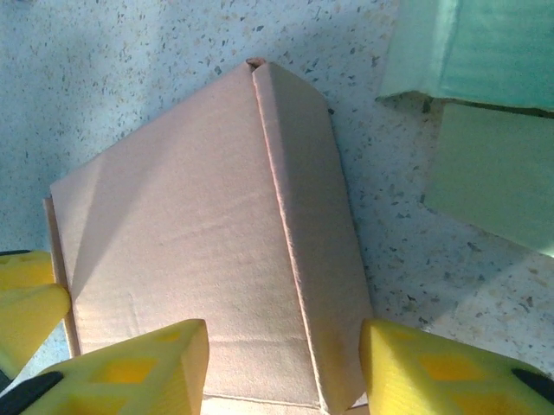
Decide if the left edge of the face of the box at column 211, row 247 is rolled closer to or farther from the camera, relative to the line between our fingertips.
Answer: farther
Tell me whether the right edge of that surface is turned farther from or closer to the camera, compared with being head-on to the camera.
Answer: closer
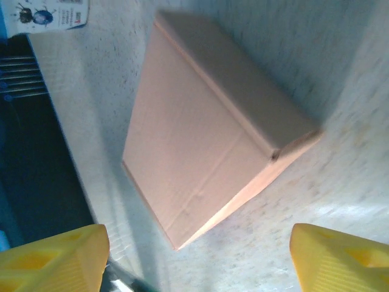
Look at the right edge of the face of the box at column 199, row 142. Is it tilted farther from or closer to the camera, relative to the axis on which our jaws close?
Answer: closer
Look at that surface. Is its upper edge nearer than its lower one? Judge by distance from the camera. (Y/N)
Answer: Y
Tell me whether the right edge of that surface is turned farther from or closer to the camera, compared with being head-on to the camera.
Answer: closer
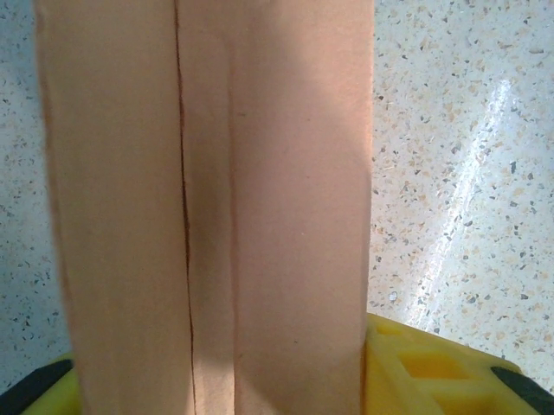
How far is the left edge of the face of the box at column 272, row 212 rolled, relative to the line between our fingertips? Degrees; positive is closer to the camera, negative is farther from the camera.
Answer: 0
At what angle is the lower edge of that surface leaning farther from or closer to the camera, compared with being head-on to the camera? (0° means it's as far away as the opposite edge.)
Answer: 7° farther
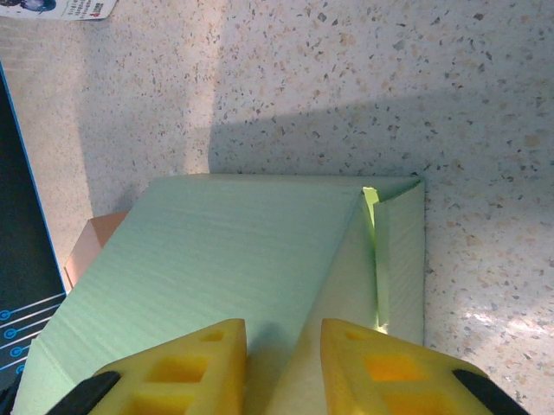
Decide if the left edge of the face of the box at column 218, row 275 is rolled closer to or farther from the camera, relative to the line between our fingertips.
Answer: farther
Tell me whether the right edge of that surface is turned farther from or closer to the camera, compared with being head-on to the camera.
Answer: closer
